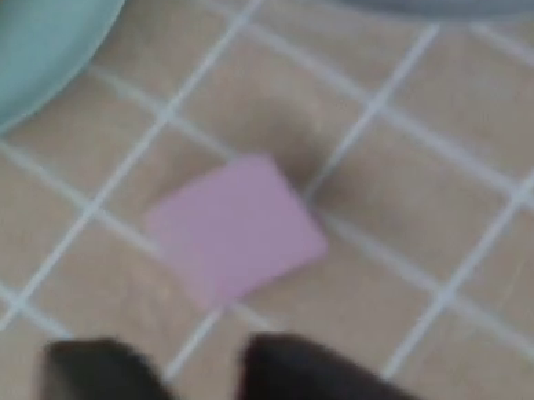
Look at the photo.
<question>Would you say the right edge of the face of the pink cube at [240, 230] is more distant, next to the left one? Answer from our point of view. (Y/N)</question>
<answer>Y</answer>
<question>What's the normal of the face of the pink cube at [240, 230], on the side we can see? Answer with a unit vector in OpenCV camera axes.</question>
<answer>(0.19, -0.19, -0.96)</answer>
